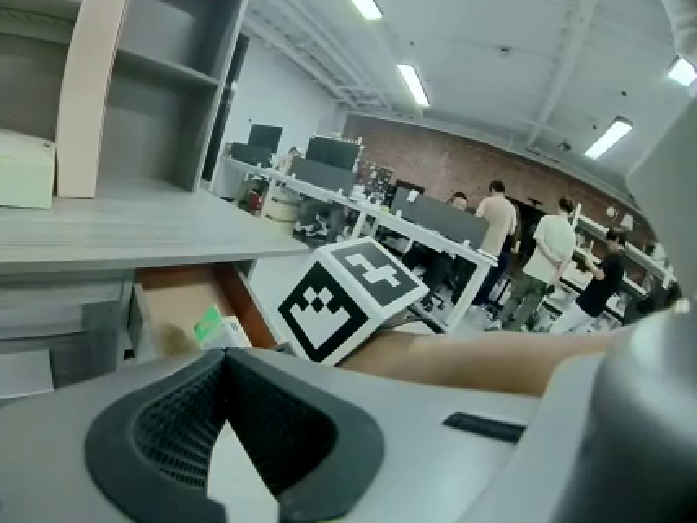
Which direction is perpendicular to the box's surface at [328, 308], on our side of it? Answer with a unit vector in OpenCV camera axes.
[-0.42, -0.09, -0.90]
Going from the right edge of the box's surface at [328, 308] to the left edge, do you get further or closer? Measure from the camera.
Further.
